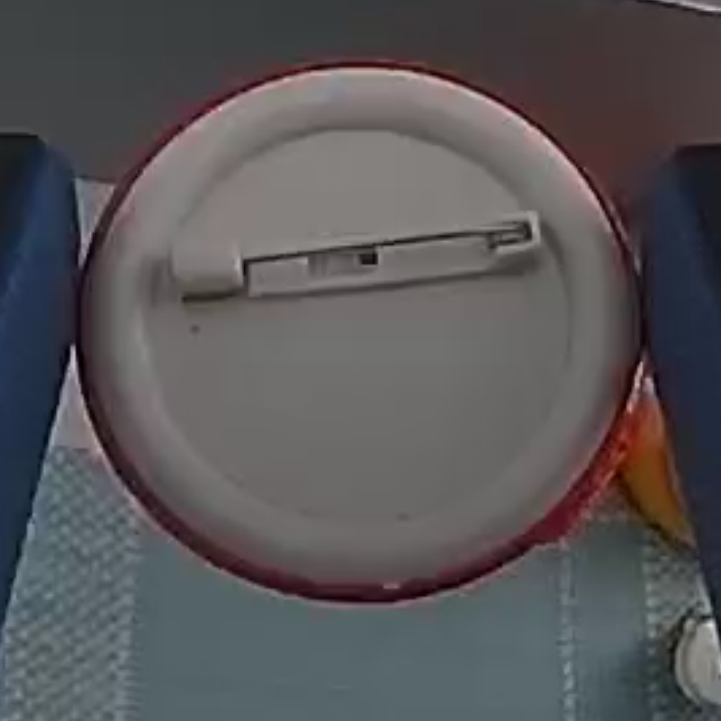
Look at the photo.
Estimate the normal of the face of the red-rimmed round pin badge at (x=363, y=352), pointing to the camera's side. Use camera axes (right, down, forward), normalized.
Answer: x=-0.01, y=-0.23, z=-0.97
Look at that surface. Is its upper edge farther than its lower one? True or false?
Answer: True.
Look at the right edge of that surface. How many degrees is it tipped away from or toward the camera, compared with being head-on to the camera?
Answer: 0 deg.
